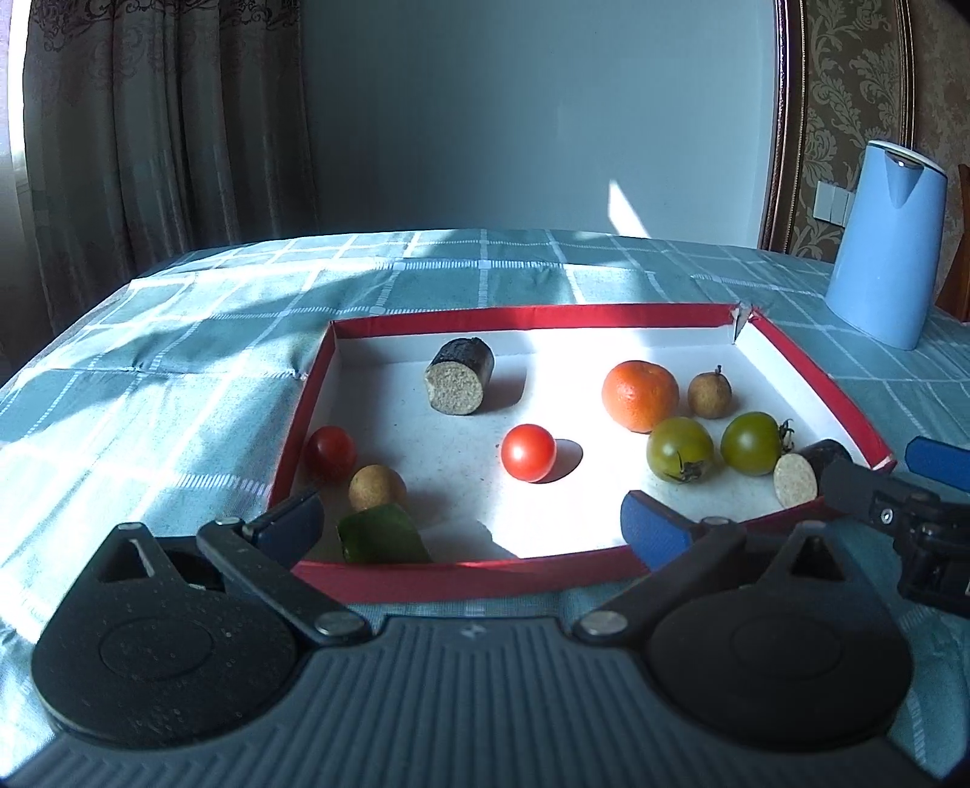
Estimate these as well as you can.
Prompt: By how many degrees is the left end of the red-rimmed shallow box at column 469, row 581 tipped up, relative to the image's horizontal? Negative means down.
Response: -4

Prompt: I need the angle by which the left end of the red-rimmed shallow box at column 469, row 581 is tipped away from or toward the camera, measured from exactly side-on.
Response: 3 degrees toward the camera

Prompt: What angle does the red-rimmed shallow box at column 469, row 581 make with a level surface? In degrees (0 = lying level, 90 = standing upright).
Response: 0 degrees

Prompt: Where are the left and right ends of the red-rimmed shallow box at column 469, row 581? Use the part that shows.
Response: column 293, row 583 and column 645, row 559

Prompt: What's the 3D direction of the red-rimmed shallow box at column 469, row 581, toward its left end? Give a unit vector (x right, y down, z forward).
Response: (-0.99, 0.05, -0.10)

